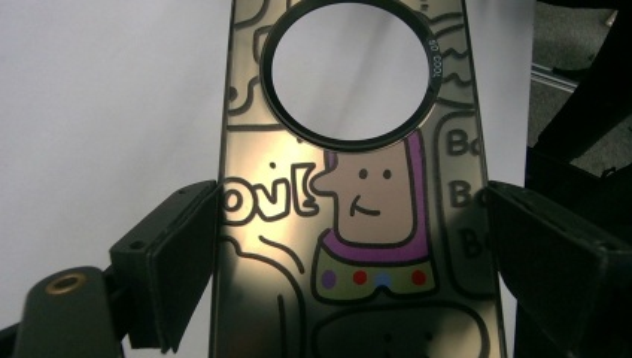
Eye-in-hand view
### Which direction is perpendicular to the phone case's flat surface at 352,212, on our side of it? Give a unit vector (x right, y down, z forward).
x=-0.02, y=-0.25, z=-0.97

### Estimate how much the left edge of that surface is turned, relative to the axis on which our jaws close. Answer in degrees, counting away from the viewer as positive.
1

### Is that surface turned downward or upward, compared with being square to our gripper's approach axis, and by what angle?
32° upward

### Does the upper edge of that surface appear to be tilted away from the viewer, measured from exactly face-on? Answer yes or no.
yes

